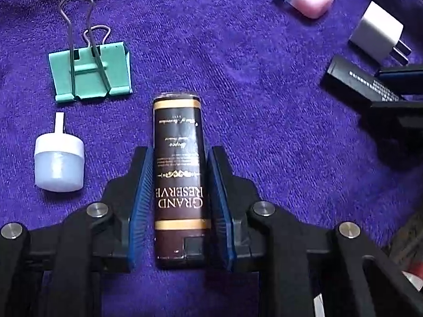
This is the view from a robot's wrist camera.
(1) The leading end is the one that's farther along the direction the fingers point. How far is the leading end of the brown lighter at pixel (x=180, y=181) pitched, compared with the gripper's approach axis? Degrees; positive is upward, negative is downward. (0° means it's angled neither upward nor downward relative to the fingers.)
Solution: 44
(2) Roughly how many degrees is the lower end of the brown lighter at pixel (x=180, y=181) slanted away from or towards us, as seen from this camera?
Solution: 13° towards
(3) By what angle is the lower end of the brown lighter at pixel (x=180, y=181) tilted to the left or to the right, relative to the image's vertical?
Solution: 0°
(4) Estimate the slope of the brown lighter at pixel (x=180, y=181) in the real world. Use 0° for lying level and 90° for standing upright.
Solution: 2°
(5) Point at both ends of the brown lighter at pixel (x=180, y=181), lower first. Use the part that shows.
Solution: (x=180, y=269) and (x=179, y=93)
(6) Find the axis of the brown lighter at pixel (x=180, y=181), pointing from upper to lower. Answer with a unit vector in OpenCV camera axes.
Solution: x=0.05, y=0.96, z=-0.28
